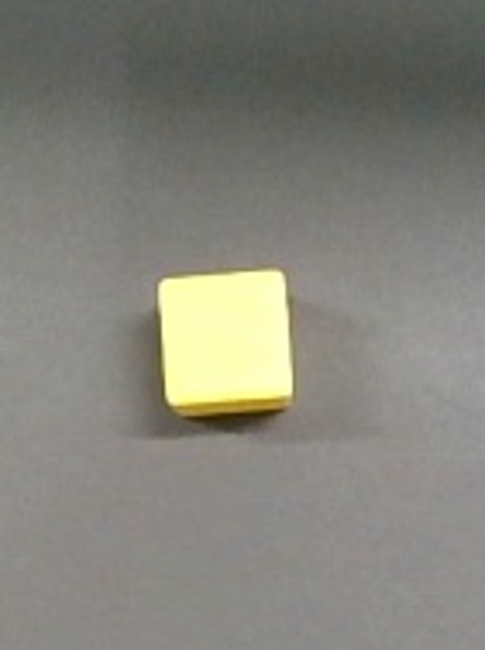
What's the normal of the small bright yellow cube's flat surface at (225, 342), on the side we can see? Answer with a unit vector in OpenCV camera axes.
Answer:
(0.01, -0.17, -0.99)
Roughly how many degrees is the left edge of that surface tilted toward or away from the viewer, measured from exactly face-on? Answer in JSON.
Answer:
{"direction": "none", "degrees": 0}
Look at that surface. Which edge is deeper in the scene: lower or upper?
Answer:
Upper
